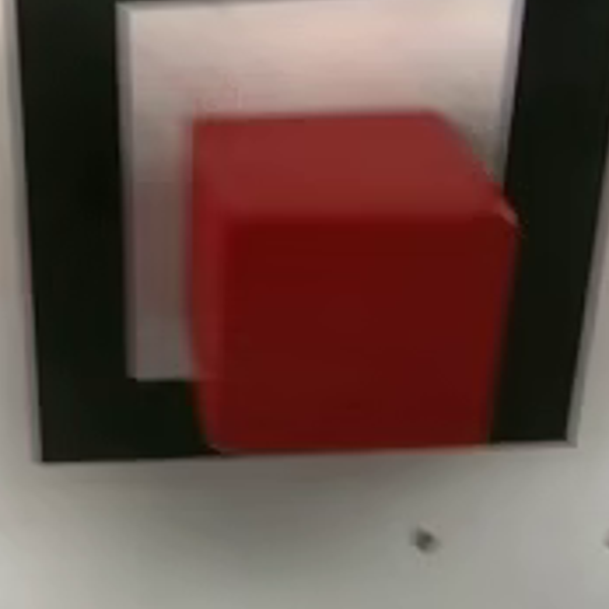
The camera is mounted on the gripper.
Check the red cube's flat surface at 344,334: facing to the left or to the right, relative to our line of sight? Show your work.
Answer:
Normal (right, down, forward): (0.15, 0.45, -0.88)
Result: To the right
